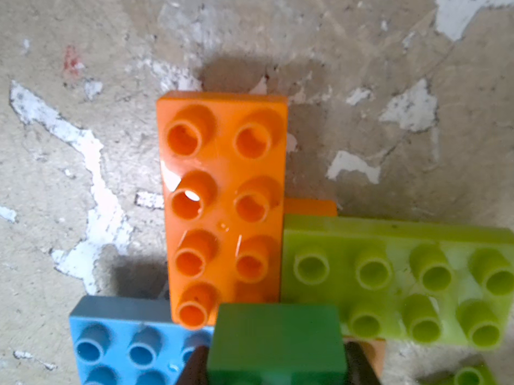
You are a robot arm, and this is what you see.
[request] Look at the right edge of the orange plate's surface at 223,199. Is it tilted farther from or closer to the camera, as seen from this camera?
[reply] closer to the camera
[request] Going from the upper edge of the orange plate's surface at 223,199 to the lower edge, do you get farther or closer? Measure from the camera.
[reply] farther
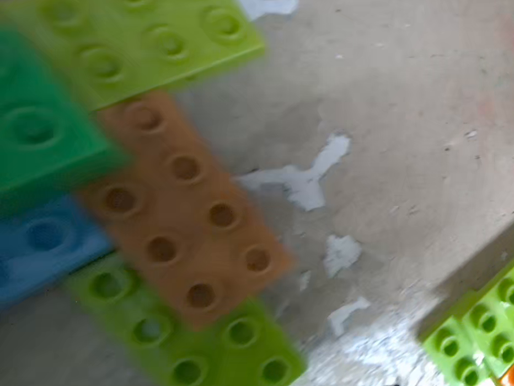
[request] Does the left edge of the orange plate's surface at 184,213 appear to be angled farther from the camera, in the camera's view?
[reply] yes
